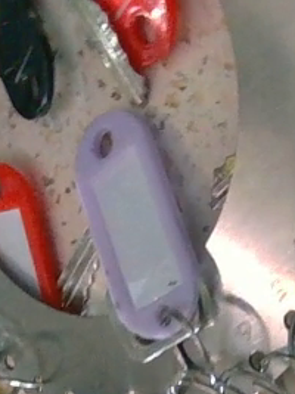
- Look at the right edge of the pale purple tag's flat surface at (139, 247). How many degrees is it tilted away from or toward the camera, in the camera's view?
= 41° toward
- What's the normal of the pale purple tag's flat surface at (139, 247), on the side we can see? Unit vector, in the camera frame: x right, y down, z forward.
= x=-0.64, y=-0.02, z=-0.77
